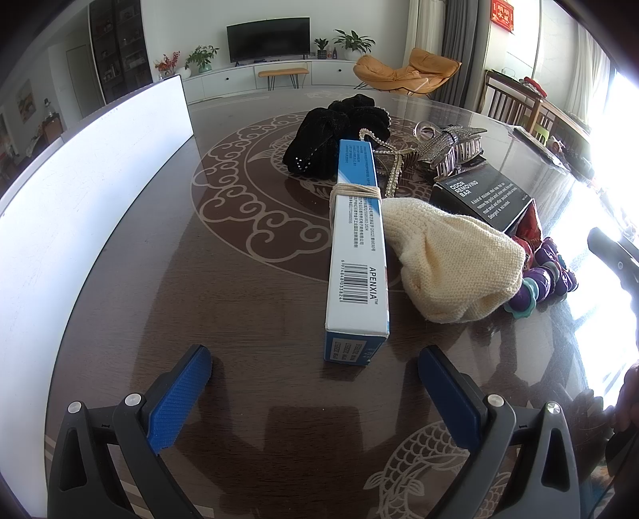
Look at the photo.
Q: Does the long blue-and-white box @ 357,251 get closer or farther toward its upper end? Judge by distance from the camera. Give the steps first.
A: Ends: upper 352,138; lower 356,365
Axis, lower to upper (right, down, forward): (0.08, -0.79, 0.60)
Result: Farther.
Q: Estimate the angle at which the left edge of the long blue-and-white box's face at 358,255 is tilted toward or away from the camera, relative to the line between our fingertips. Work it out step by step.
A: Normal (right, down, forward): (0.01, -0.61, -0.79)
Line between the fingertips: (1.00, 0.01, 0.04)
Result: 2 degrees away.
